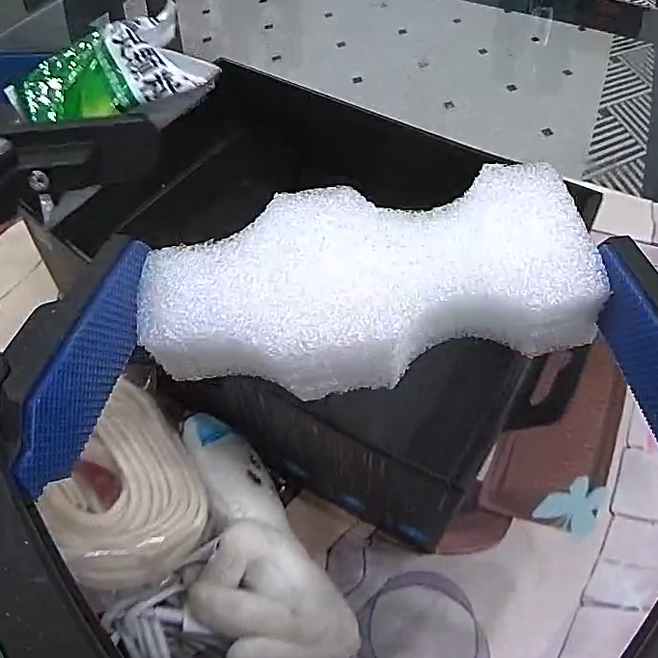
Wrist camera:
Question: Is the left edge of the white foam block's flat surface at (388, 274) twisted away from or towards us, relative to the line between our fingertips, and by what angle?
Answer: 3° away

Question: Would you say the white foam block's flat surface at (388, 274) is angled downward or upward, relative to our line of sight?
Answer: up

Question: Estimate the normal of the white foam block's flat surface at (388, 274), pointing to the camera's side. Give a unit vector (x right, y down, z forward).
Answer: [-0.10, -0.44, -0.89]

